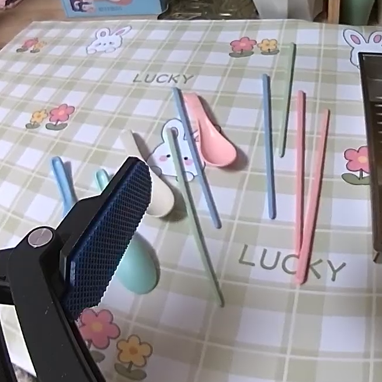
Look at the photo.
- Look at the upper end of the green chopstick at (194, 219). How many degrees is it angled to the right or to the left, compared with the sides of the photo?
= 17° left.
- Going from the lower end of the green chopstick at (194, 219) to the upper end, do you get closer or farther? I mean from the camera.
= Farther.
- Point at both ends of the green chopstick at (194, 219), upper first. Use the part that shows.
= (170, 129) and (223, 306)
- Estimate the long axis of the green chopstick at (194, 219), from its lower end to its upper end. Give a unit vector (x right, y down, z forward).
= x=-0.21, y=-0.78, z=0.58
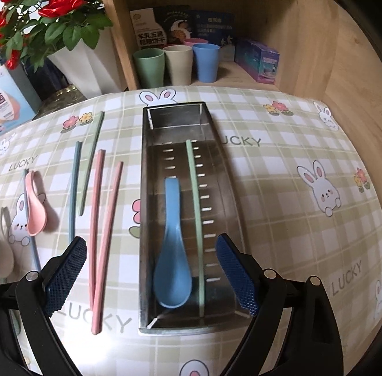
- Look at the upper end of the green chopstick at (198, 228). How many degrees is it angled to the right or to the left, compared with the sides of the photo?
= 4° left.
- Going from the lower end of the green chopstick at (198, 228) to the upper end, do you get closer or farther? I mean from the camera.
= Farther.
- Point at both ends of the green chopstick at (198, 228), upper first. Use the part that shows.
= (188, 139) and (201, 317)
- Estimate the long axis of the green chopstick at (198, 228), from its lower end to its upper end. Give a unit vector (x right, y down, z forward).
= x=-0.09, y=-0.85, z=0.52
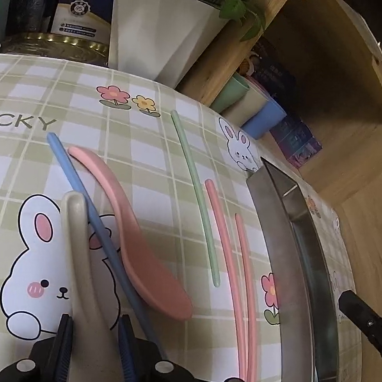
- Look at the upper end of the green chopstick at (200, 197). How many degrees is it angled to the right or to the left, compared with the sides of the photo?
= 14° left.
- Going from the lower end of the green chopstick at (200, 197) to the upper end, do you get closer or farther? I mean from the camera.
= Farther.
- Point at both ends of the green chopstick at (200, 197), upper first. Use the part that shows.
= (172, 110) and (216, 287)
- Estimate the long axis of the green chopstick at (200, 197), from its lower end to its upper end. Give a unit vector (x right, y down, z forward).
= x=-0.17, y=-0.78, z=0.60
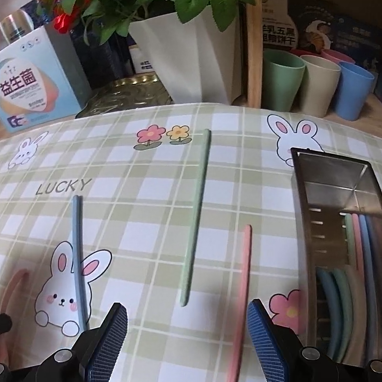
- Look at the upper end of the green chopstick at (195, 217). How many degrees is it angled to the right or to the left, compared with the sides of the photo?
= 8° right.
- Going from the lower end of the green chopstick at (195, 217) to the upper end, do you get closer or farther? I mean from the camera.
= Farther.
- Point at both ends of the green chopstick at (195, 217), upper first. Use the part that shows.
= (208, 129) and (182, 306)
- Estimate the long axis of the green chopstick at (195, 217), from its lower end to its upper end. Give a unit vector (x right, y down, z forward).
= x=0.13, y=-0.75, z=0.65
